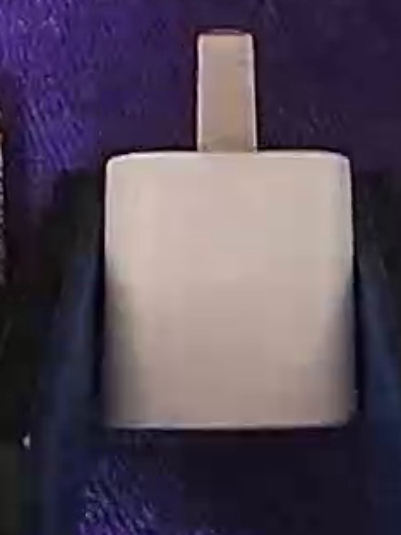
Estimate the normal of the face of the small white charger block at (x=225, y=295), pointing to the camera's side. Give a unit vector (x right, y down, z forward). x=0.00, y=-0.07, z=-1.00
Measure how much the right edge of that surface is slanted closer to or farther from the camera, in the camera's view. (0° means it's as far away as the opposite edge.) 1 deg farther
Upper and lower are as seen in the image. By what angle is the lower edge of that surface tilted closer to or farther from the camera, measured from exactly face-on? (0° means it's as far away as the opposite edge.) 3 deg closer
